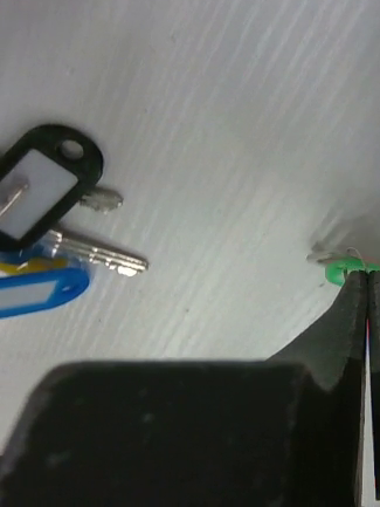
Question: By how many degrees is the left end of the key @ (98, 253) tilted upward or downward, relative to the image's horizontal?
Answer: 18° up

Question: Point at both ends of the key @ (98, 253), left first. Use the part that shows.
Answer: (44, 236) and (146, 270)

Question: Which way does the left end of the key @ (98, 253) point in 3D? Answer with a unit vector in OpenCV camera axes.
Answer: [-0.90, -0.36, -0.26]

